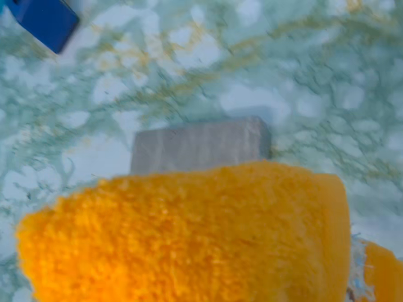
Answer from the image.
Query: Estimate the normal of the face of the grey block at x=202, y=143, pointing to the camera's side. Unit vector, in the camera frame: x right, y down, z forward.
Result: [-0.42, -0.41, -0.81]
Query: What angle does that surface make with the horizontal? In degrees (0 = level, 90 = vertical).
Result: 3°
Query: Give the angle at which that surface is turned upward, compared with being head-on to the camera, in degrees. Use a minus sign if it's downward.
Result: 28
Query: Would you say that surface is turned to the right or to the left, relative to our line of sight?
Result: To the left
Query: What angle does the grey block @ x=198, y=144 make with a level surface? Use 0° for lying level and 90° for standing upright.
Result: 2°
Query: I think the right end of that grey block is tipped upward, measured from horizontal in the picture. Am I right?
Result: Yes
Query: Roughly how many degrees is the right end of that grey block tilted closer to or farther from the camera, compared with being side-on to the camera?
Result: Closer to the camera by 26°
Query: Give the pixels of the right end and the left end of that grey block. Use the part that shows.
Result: x=269, y=134 and x=127, y=155
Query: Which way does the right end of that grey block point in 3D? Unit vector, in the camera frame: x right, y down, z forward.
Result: [0.90, -0.12, -0.41]
